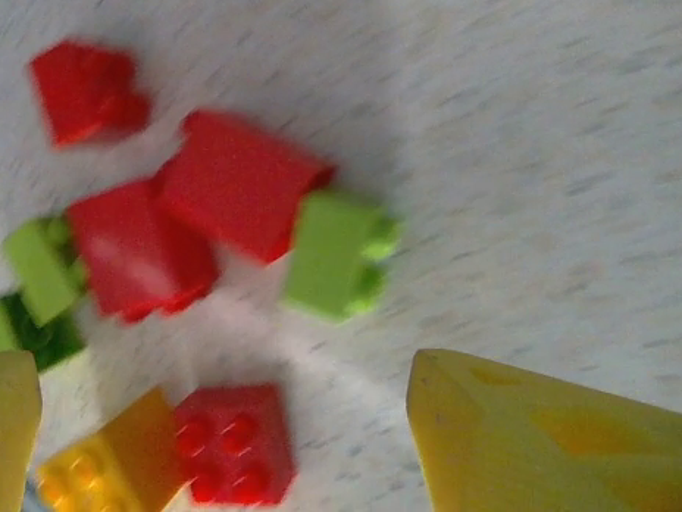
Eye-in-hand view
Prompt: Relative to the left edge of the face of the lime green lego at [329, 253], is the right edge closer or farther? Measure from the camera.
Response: closer

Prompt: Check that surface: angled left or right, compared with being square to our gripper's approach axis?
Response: left

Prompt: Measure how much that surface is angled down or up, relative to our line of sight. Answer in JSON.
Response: {"direction": "down", "degrees": 10}

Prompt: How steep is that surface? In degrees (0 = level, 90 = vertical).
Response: 2 degrees

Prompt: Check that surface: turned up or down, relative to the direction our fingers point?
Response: up

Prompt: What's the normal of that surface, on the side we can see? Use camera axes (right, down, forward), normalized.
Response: (-0.17, 0.18, -0.97)

